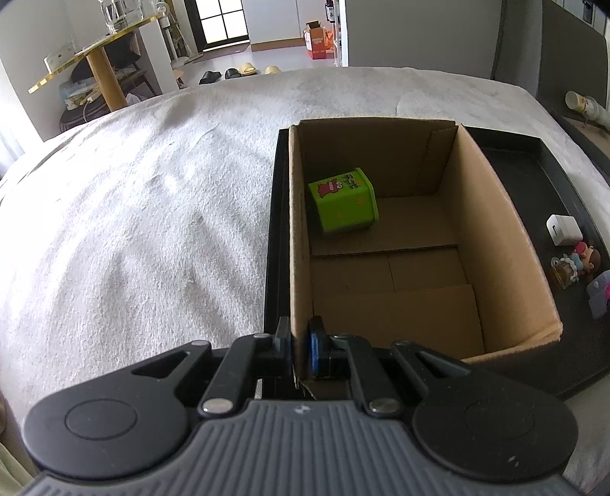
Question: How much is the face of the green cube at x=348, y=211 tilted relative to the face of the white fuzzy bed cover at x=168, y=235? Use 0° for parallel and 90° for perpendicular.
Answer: 65°

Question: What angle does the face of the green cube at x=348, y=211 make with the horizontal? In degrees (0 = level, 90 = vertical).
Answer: 64°

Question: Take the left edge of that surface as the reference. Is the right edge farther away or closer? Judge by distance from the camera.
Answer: Farther away

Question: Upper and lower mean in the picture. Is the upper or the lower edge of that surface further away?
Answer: Lower

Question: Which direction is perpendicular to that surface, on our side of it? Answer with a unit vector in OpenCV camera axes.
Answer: (0.11, 0.45, -0.89)

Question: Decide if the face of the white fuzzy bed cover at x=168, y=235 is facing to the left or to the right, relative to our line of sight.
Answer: Left

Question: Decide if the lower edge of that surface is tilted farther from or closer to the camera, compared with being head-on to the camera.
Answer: Closer

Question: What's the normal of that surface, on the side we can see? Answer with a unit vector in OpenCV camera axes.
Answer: (-0.11, -0.60, -0.80)

